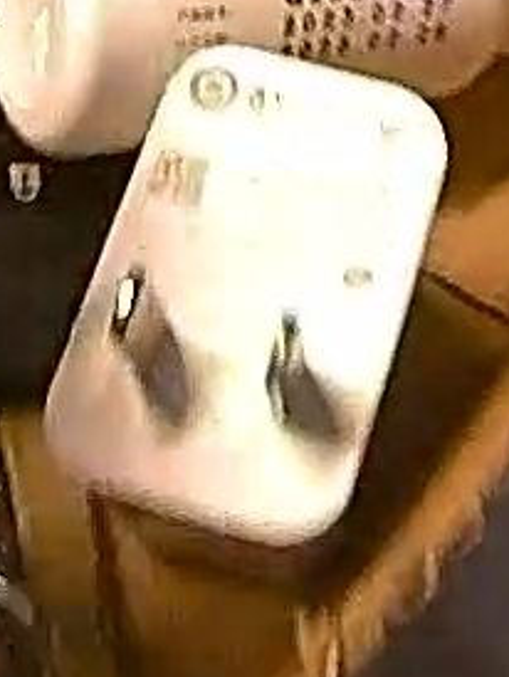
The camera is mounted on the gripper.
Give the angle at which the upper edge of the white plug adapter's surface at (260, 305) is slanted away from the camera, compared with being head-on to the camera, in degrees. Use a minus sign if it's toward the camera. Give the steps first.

Normal (right, down, forward): (-0.03, -0.25, -0.97)
Result: 16

